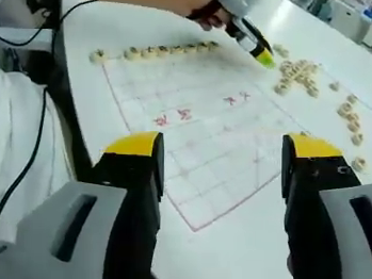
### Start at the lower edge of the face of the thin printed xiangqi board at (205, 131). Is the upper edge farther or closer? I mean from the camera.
Farther

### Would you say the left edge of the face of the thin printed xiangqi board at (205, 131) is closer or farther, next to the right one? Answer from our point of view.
Closer

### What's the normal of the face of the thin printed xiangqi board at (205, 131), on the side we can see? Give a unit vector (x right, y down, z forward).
(0.23, -0.57, -0.79)

